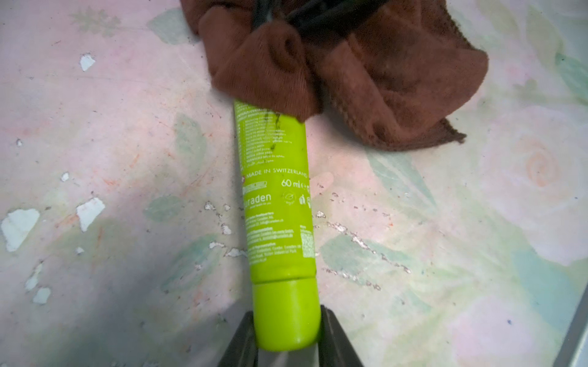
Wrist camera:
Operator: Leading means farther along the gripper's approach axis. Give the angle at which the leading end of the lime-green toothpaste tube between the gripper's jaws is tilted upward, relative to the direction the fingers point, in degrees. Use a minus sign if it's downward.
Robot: 48
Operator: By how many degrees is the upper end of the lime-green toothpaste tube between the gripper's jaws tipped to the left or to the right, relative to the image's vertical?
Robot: 3 degrees to the left.
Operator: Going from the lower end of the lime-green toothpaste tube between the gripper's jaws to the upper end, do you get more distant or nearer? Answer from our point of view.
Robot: More distant.
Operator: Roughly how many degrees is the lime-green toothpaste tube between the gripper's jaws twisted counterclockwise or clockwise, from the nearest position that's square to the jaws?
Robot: 5 degrees counterclockwise.
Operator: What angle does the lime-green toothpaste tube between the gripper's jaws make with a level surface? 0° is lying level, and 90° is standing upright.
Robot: 1 degree.
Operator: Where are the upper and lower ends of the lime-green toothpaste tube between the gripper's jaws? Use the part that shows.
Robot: (x=273, y=98) and (x=287, y=350)
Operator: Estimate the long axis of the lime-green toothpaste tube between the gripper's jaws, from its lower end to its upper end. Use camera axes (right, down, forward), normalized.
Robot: [-0.08, -0.95, 0.30]
